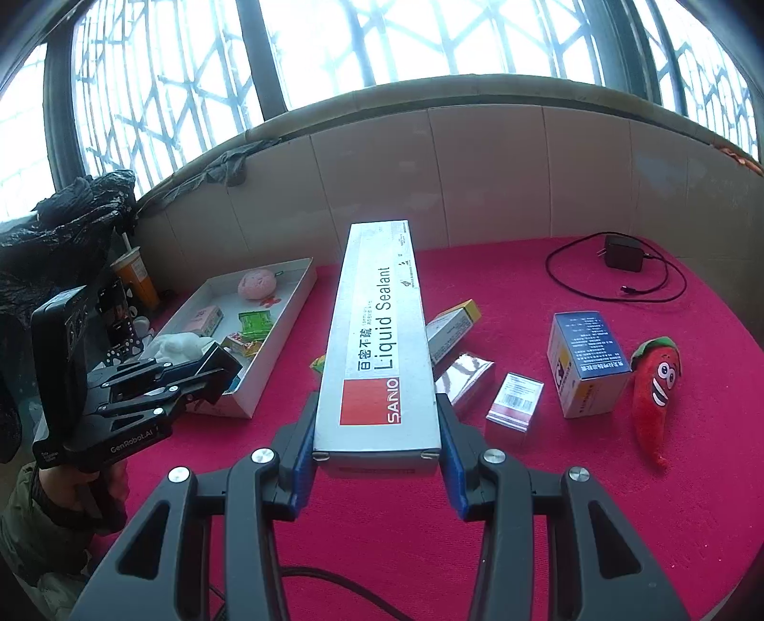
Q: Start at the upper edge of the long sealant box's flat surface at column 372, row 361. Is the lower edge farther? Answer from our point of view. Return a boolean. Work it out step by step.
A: Normal (right, down, forward): [-0.10, -0.74, -0.66]
Result: False
